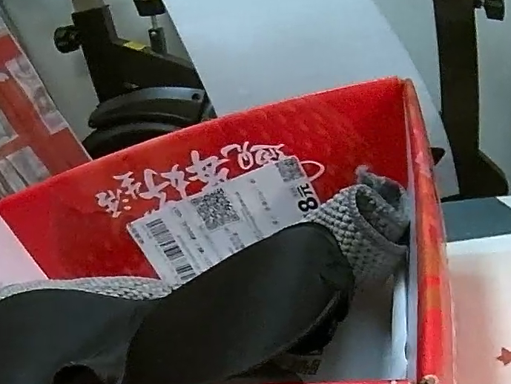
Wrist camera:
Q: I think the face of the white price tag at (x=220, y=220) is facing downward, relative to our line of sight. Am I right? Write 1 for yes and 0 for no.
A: 1
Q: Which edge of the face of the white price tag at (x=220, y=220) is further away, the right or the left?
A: left
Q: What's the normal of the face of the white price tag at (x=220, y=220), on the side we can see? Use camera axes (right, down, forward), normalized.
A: (-0.24, 0.38, -0.89)
